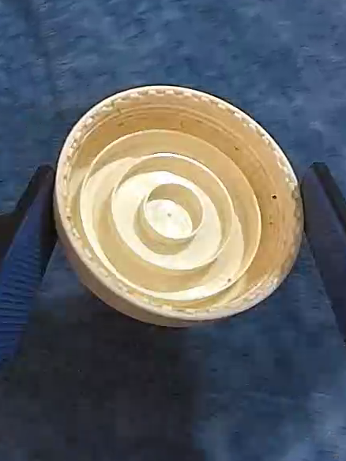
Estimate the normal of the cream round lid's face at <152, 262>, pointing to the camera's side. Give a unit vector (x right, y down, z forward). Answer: [0.23, -0.34, -0.91]
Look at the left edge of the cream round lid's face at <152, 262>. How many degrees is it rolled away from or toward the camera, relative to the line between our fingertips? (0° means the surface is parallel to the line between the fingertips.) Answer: toward the camera by 13°
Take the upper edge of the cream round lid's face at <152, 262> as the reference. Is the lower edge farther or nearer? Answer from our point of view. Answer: nearer
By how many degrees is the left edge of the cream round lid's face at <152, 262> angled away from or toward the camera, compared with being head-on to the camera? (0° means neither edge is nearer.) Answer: toward the camera by 12°
